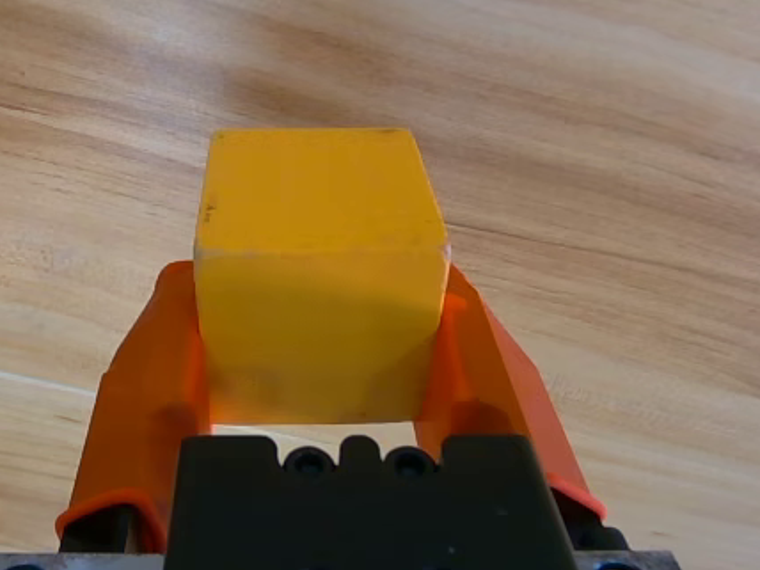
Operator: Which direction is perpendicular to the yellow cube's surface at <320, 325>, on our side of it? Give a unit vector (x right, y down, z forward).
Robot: [0.13, 0.61, -0.78]
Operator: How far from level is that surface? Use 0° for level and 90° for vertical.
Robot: 6°.
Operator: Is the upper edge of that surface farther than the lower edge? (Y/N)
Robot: N
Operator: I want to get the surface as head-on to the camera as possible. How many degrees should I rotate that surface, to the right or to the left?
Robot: Turn it 5° left.
